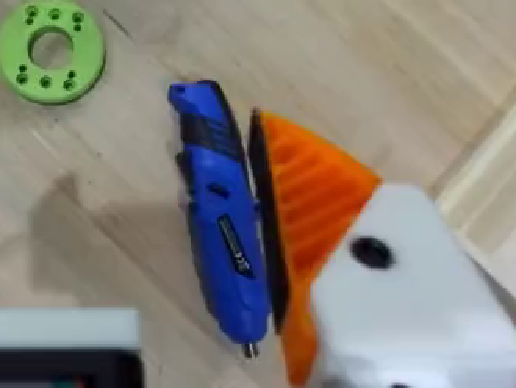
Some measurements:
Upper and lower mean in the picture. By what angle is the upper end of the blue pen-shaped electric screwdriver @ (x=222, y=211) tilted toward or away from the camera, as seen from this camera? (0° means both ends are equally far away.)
toward by 3 degrees
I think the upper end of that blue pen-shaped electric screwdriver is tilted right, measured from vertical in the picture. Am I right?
no
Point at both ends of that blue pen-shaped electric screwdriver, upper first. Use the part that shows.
(x=199, y=79) and (x=247, y=357)
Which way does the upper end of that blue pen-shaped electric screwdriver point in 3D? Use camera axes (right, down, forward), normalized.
(-0.16, -0.99, -0.03)
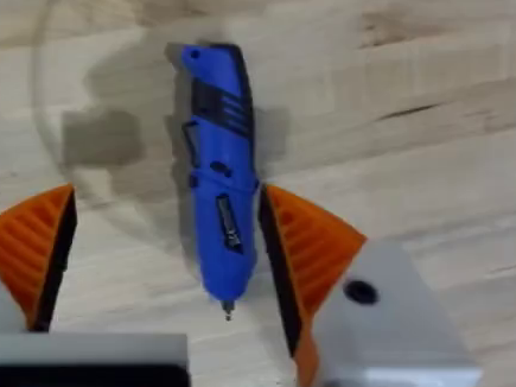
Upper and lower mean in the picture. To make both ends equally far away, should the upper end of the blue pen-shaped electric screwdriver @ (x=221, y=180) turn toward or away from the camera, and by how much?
turn it away from the camera by 14 degrees
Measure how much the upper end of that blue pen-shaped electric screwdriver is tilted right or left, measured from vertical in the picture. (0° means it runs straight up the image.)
left by 1 degree
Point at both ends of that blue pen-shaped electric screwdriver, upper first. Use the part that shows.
(x=219, y=43) and (x=224, y=319)
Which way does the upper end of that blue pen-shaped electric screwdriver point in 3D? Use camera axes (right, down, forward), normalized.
(0.00, -0.97, -0.25)
